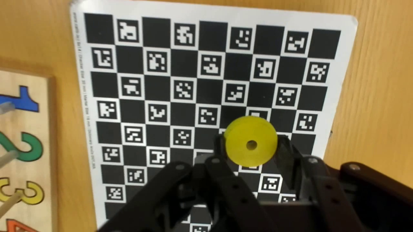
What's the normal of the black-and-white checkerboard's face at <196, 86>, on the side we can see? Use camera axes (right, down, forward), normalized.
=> x=-0.01, y=0.34, z=-0.94
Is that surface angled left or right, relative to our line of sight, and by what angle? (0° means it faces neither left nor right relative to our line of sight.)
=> 3° left
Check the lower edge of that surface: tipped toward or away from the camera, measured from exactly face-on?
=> away
